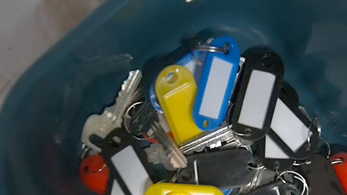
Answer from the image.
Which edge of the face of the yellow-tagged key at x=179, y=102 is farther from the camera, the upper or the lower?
The lower edge
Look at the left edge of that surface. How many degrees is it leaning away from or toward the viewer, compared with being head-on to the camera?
8° toward the viewer
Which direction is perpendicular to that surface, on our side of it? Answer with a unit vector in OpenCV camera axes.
x=0.11, y=0.18, z=-0.98
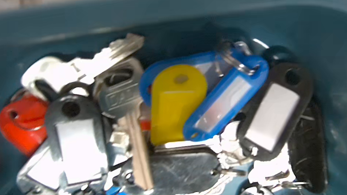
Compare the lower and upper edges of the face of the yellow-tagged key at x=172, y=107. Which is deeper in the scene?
The lower edge
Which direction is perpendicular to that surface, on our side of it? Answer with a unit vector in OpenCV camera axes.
x=0.03, y=0.60, z=-0.80
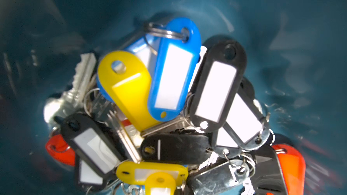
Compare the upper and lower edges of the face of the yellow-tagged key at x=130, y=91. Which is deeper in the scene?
The lower edge
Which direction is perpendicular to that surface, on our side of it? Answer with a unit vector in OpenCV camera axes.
x=0.19, y=0.38, z=-0.90
